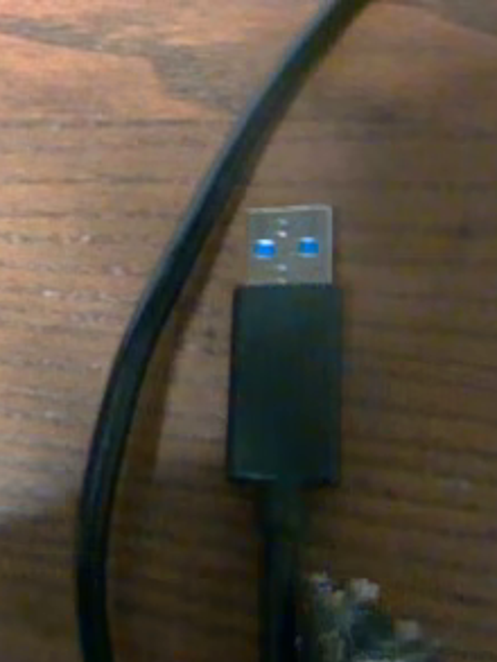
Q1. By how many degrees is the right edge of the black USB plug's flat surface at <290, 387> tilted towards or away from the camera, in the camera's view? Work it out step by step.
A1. Normal (right, down, forward): [0.02, -0.29, -0.96]
Result: Away by 5°

